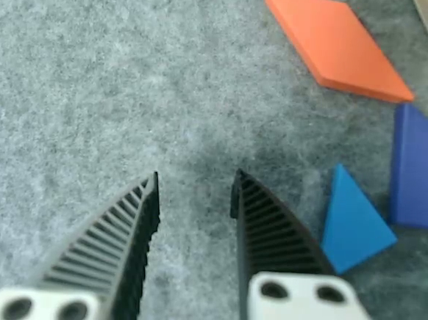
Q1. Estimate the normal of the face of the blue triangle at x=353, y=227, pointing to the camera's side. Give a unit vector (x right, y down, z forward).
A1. (-0.18, -0.10, -0.98)

